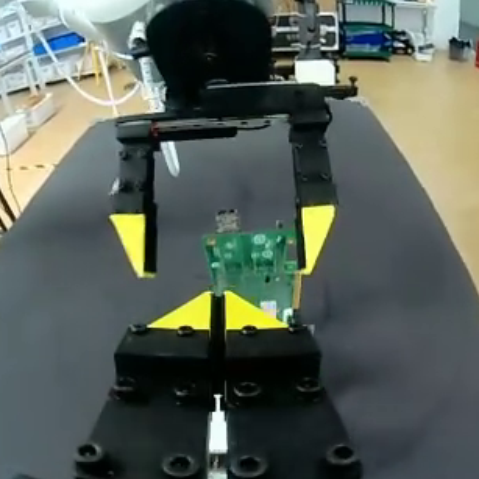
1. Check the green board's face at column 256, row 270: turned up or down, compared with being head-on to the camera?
Down.
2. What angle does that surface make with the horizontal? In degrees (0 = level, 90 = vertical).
89 degrees.
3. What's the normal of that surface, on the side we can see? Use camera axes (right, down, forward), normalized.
x=0.03, y=0.70, z=-0.71
